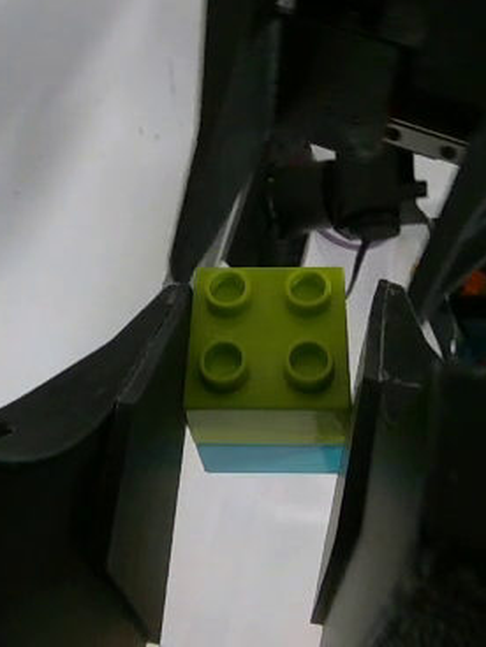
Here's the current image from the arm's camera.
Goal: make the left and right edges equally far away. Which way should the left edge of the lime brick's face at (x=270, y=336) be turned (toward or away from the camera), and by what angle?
Turn it 1° toward the camera.

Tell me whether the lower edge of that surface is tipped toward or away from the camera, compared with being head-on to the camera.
Toward.

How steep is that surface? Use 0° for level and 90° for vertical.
64°.

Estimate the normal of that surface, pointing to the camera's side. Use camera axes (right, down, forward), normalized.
(-0.05, -0.39, -0.92)

